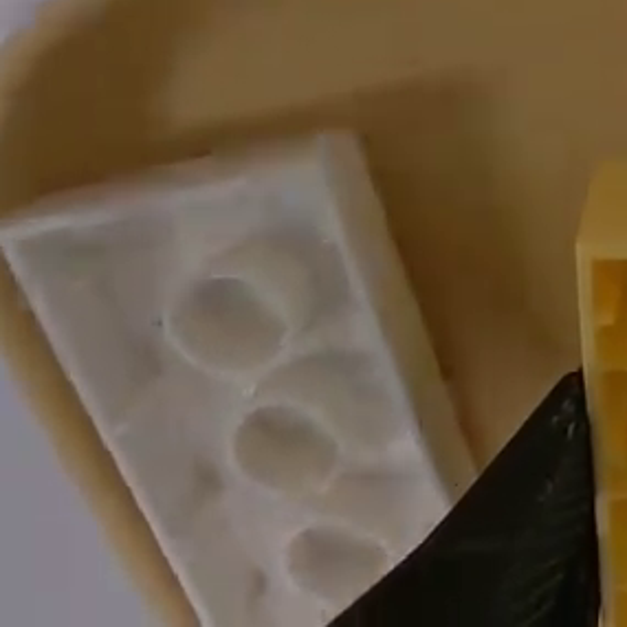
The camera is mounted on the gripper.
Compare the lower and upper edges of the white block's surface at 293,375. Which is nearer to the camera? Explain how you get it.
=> Normal (right, down, forward): x=-0.29, y=0.50, z=-0.82
Result: Upper.
